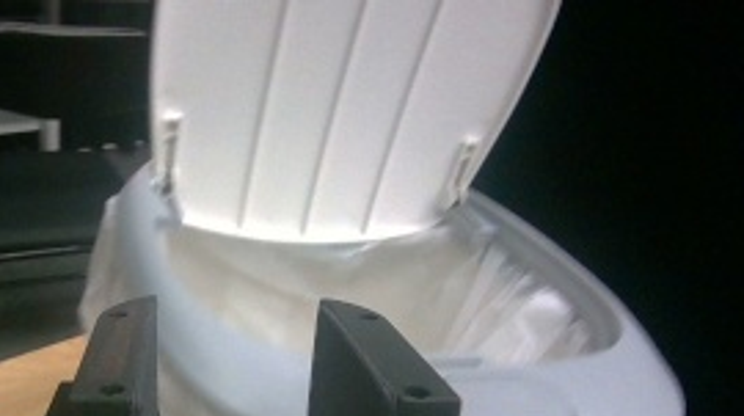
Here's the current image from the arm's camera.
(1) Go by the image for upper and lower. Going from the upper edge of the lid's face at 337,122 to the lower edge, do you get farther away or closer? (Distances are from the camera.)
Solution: Farther away
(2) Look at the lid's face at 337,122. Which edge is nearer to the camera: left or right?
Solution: Left
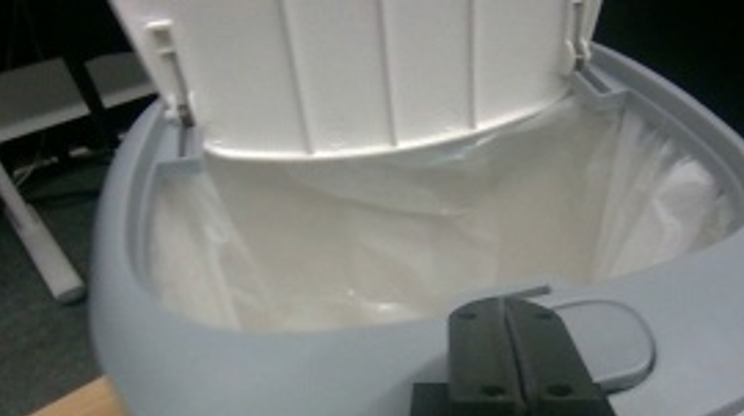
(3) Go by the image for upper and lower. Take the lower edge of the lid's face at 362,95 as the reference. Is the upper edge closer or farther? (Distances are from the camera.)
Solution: Closer
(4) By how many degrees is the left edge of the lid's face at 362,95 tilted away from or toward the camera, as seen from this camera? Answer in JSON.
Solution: {"direction": "toward", "degrees": 12}
